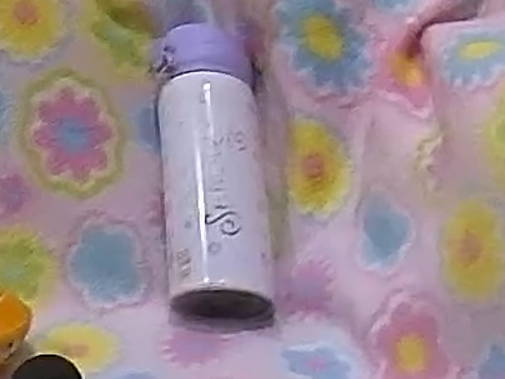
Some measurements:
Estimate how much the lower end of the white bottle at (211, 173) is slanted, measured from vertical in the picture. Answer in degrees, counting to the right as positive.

5

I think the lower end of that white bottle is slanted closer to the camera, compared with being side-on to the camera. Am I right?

yes

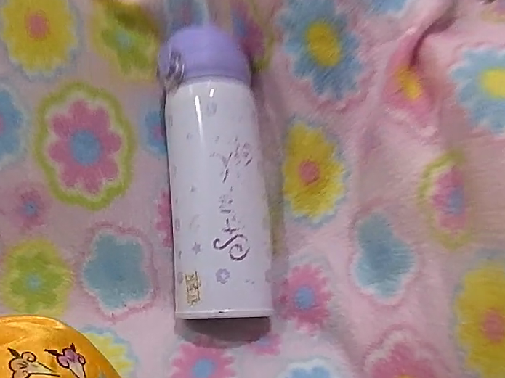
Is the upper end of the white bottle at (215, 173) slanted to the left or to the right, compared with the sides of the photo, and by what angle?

6 deg left

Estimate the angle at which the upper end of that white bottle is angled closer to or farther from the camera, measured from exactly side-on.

19 deg farther

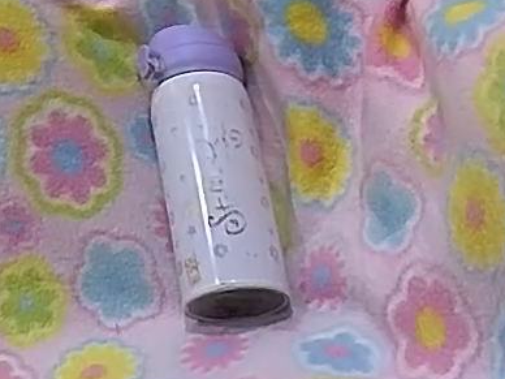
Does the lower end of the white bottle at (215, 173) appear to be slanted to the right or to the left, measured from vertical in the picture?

right

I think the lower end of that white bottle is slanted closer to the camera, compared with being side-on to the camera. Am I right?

yes

